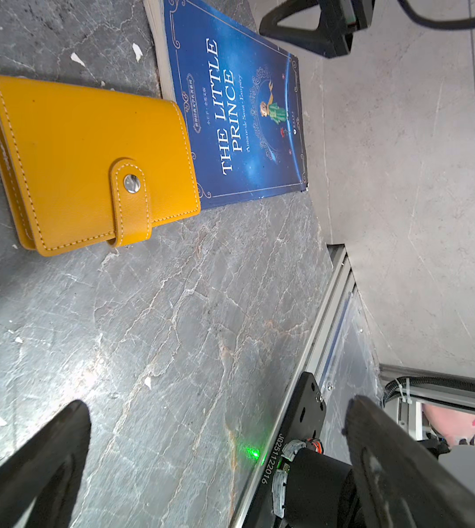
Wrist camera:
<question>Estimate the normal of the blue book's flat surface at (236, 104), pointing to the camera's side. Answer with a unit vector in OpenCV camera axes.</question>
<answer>x=0.80, y=0.02, z=-0.61</answer>
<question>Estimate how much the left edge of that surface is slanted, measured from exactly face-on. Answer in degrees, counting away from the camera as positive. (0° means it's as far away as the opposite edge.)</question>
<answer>-55</answer>
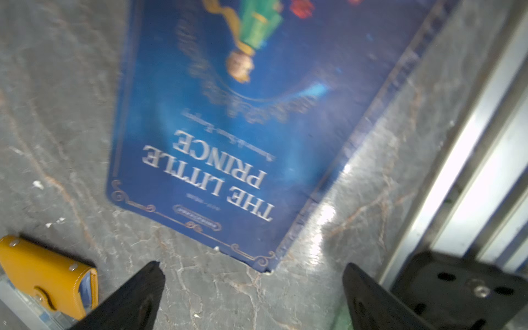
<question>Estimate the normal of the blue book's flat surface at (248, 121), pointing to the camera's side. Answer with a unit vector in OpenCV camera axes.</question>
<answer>x=-0.06, y=0.34, z=-0.94</answer>
